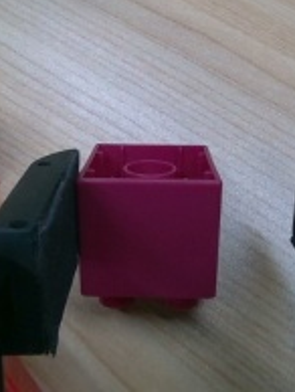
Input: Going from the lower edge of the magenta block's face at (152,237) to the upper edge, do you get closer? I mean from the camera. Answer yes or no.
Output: yes
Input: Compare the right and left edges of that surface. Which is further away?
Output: left
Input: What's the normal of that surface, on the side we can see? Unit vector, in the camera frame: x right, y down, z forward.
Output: x=-0.14, y=0.29, z=-0.94
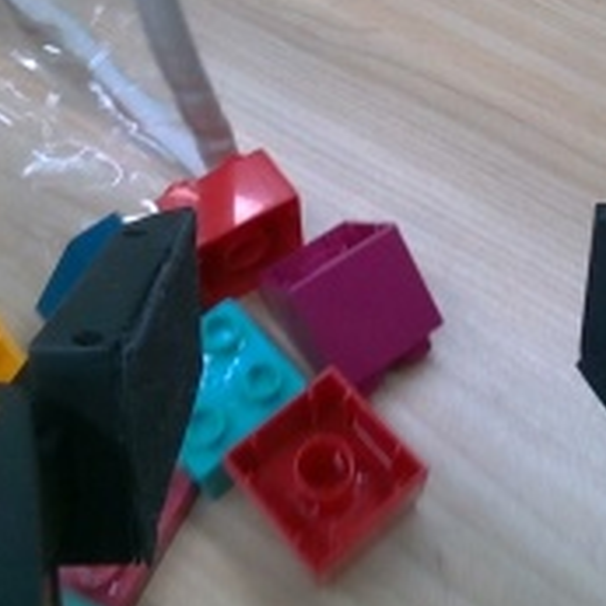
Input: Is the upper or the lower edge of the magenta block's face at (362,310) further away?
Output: lower
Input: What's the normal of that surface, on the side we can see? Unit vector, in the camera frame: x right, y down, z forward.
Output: x=0.36, y=0.13, z=-0.92
